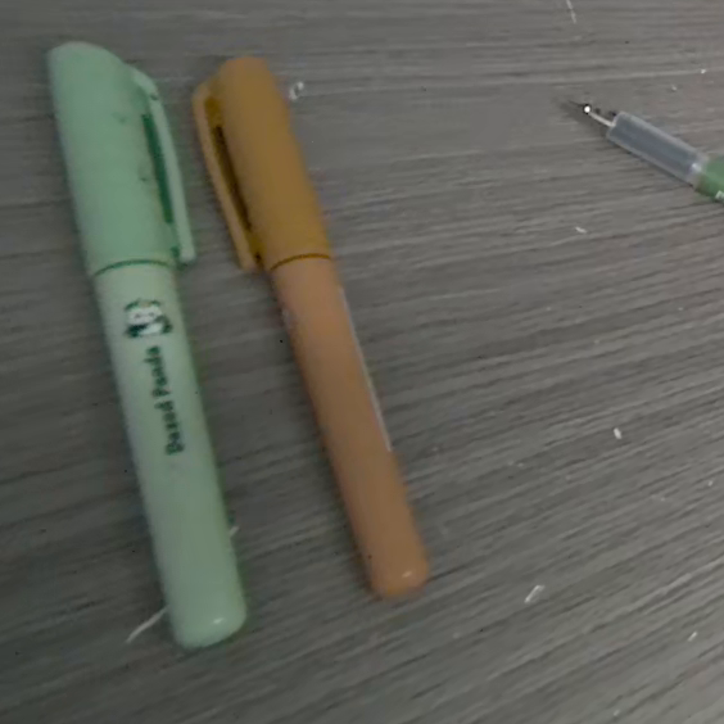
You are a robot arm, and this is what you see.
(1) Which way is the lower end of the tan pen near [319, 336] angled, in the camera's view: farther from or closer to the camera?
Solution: Closer to the camera
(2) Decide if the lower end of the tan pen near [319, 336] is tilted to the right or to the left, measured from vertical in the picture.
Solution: To the right
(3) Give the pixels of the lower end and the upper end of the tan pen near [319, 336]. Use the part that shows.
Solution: [413, 592] and [218, 60]
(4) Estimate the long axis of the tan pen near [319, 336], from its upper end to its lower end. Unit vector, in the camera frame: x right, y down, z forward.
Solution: (0.29, 0.86, -0.42)
